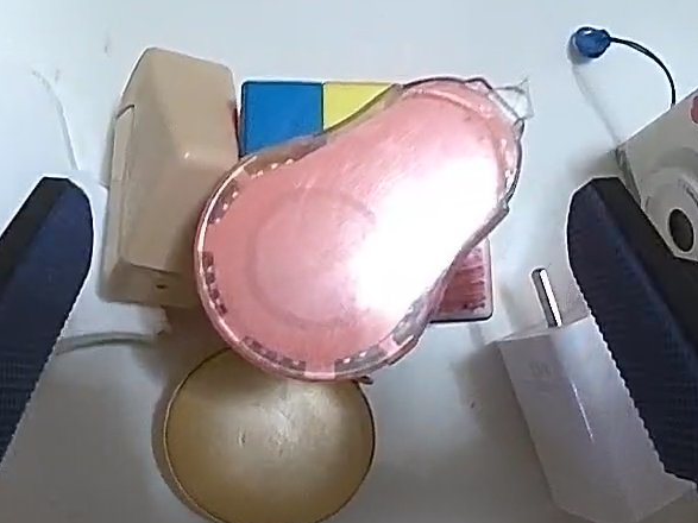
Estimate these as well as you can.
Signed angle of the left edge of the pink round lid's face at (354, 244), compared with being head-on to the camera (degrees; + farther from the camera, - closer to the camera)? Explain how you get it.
Normal (right, down, forward): [0.10, -0.11, -0.99]
Result: -7
